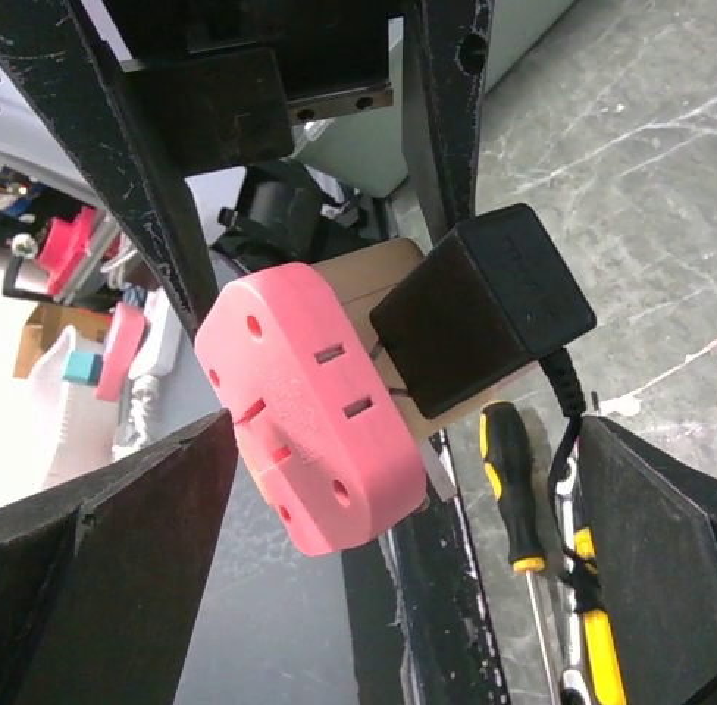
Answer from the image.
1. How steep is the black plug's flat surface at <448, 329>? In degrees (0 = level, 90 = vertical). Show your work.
Normal (right, down, forward): [-0.77, 0.34, -0.53]
Up: [-0.75, -0.33, -0.57]
Result: 39 degrees
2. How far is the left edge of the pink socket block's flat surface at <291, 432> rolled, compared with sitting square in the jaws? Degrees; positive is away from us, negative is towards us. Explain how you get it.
Normal (right, down, forward): [-0.77, 0.32, -0.56]
Line between the fingertips: [0.99, 0.00, -0.12]
Result: 44
